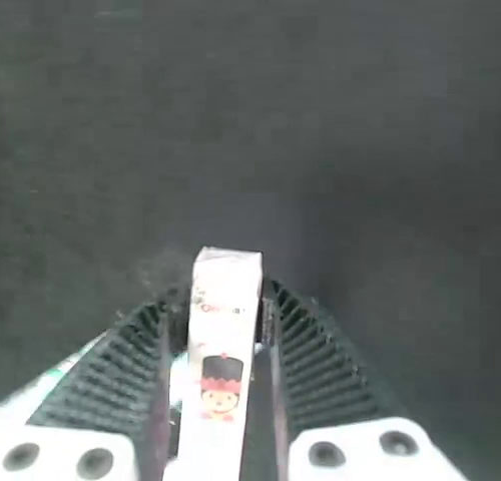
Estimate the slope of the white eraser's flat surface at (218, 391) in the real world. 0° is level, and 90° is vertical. 9 deg
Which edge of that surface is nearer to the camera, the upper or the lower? The upper edge
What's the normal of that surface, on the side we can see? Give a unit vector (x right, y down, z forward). x=-0.04, y=0.32, z=-0.95
